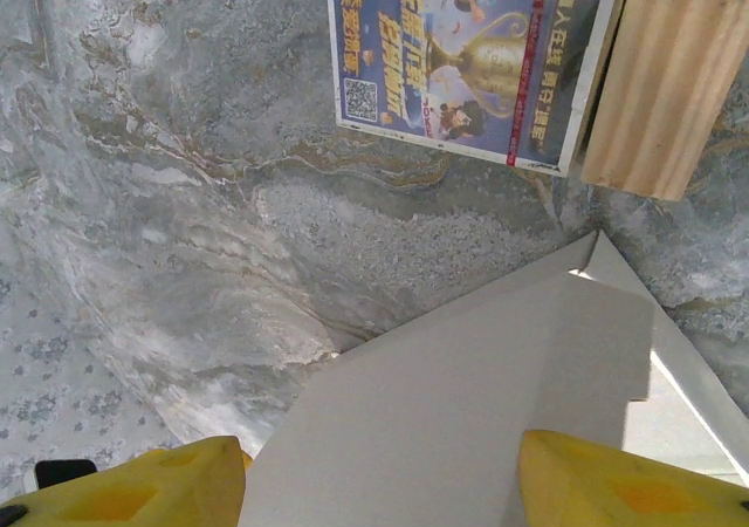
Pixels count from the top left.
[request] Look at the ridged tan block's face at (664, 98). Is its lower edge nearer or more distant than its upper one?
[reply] More distant.
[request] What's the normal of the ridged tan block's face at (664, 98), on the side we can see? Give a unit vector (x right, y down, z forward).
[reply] [-0.48, 0.57, -0.67]
